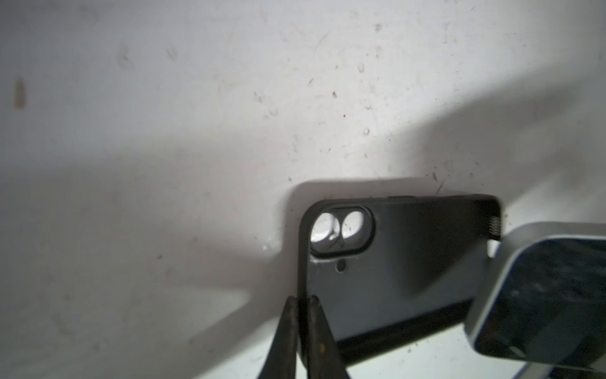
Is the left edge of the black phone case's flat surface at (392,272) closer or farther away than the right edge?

Closer.

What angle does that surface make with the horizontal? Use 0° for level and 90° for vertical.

2 degrees.

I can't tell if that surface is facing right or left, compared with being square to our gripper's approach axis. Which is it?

Right.

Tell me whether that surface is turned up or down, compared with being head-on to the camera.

Down.

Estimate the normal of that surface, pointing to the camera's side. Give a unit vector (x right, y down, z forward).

(0.36, 0.16, -0.92)

